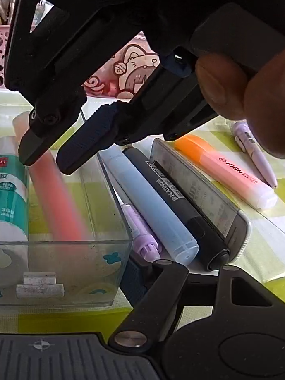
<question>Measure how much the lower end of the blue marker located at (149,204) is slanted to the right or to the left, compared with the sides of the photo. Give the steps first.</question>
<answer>Ends: lower (191,262); upper (105,147)
Result: right by 37 degrees</answer>
